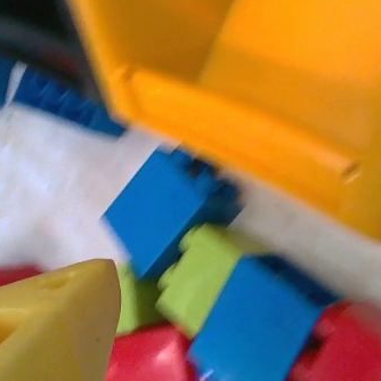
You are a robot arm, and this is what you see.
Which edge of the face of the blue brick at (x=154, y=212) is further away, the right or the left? the left edge
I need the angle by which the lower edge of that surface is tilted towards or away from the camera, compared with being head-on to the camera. towards the camera by 5 degrees
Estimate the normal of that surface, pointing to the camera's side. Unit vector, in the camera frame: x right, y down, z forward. (-0.56, -0.11, -0.82)
